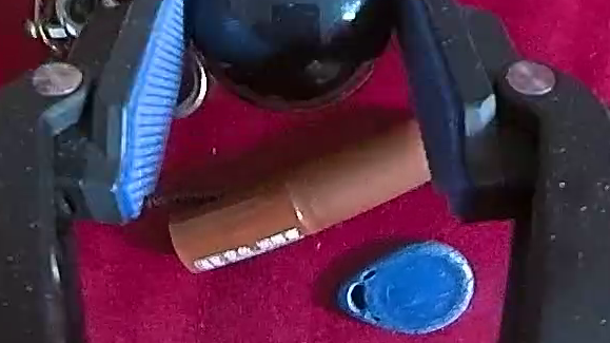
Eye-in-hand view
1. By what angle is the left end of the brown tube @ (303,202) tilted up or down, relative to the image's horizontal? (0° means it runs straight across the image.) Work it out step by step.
Ends: left (176,252); right (426,142)
Result: 24 degrees down
